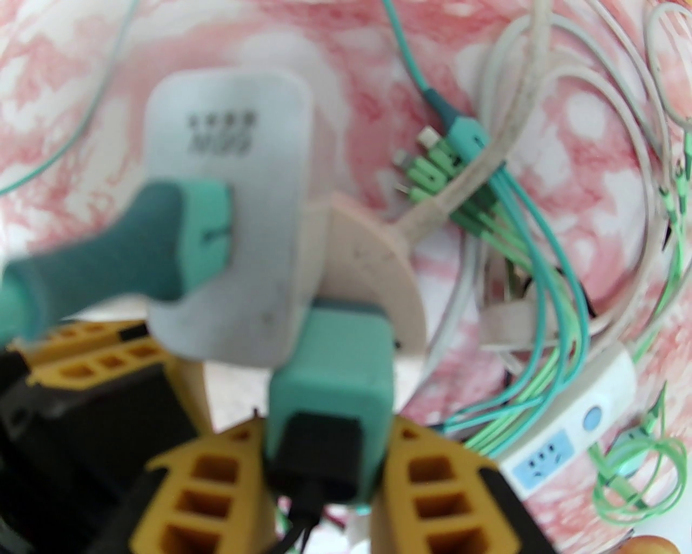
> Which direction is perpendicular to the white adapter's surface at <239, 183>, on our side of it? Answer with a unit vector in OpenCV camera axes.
(-0.02, 0.28, -0.96)
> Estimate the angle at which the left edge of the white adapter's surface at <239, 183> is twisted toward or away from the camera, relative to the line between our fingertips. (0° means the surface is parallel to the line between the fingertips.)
away by 4 degrees
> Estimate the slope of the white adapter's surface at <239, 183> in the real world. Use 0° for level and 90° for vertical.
3 degrees
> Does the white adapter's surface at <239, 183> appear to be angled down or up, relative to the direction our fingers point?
up
